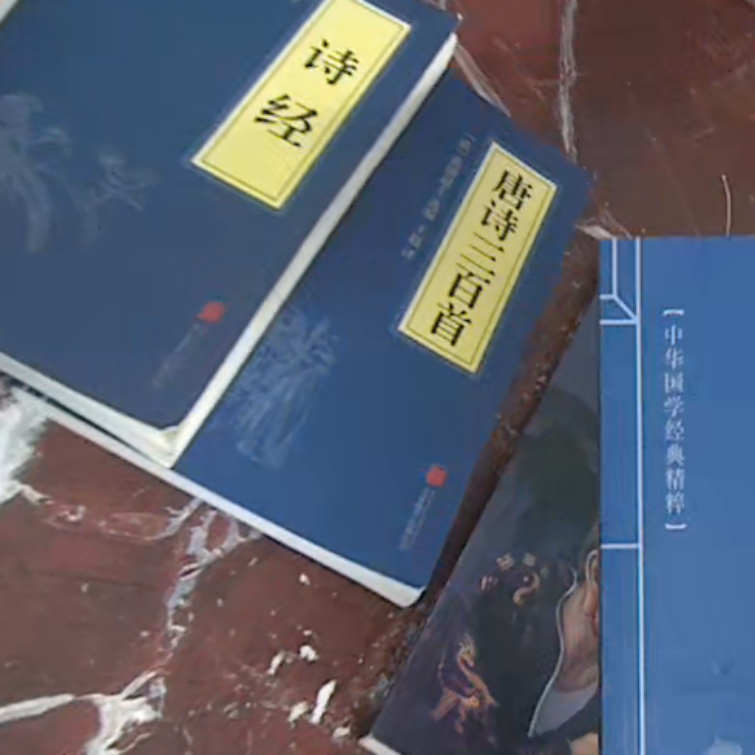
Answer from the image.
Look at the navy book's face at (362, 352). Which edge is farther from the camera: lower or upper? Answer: Upper.
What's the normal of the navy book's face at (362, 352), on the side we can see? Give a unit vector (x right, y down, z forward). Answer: [0.25, -0.41, -0.88]
